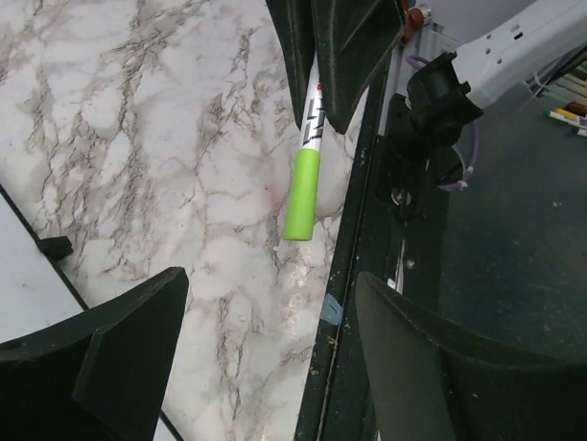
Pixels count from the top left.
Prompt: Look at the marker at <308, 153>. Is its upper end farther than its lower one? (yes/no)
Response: yes

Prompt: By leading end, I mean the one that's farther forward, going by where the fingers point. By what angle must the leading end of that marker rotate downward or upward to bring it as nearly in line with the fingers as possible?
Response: turn it down by 23°

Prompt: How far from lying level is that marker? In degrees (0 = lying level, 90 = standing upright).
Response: 6°

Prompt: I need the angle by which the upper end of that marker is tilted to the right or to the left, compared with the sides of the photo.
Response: right by 6°

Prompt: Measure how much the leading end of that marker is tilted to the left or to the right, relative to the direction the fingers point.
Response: right by 8°

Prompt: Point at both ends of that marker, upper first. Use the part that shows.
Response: <319, 56> and <298, 241>

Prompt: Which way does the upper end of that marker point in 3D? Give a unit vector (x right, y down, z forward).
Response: x=0.11, y=-0.94, z=0.32

